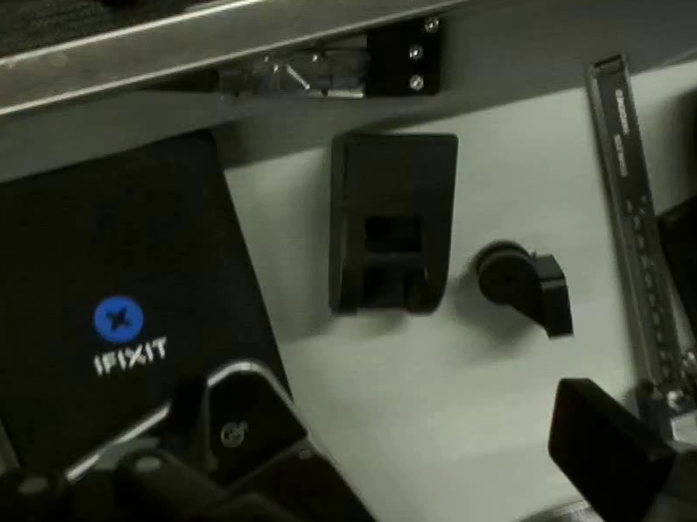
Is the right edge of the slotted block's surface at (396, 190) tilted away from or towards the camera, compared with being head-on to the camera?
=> Away from the camera.
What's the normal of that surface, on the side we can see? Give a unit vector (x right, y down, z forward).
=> x=0.15, y=0.22, z=-0.96
